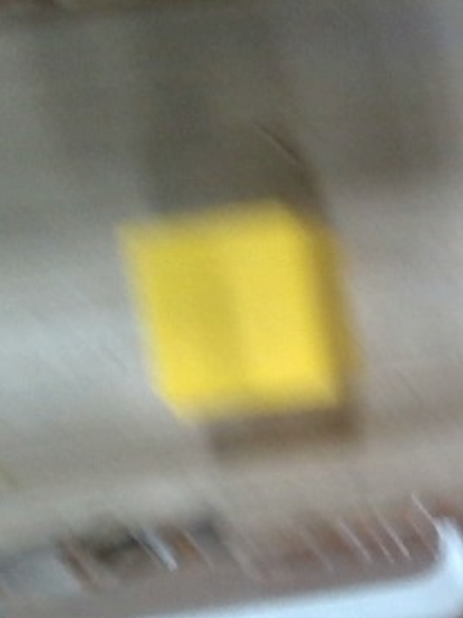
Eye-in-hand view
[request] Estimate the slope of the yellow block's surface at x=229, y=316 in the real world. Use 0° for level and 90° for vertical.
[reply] 1 degree
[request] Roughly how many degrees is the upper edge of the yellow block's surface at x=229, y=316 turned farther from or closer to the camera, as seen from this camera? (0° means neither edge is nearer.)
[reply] 1 degree farther from the camera
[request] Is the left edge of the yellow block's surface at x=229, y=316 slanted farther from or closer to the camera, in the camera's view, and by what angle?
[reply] 19 degrees farther from the camera
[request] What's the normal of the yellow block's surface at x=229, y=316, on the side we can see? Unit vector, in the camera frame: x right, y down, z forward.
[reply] x=-0.32, y=-0.02, z=-0.95
